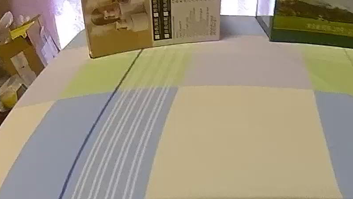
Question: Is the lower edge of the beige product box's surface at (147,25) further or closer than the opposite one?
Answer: Further.

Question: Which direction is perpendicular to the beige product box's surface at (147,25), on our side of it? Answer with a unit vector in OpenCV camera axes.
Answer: (0.10, 0.51, -0.86)

